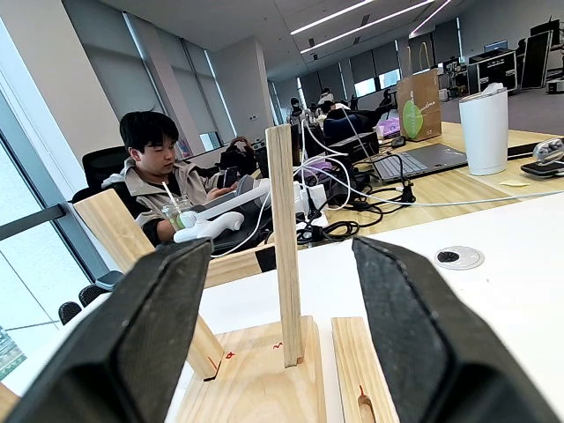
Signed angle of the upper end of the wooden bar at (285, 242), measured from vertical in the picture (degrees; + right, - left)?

-4

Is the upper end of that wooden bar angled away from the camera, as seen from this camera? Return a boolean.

false

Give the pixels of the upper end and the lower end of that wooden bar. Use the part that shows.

(277, 125) and (294, 366)

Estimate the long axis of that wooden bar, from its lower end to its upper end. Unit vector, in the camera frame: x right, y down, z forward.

x=-0.07, y=-0.98, z=-0.19

